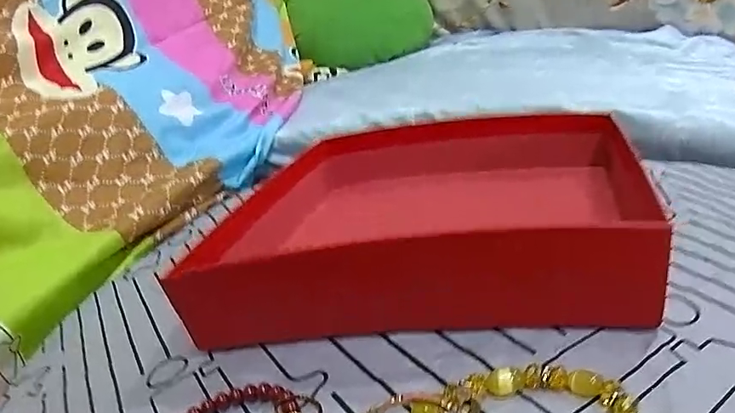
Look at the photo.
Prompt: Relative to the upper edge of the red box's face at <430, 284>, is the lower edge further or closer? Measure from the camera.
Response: Further

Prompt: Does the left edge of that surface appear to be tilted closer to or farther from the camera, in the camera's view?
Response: Farther

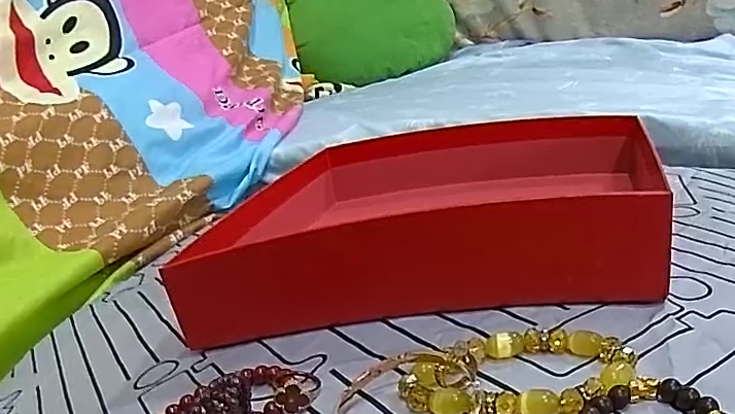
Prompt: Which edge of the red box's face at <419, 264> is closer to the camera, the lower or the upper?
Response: Upper

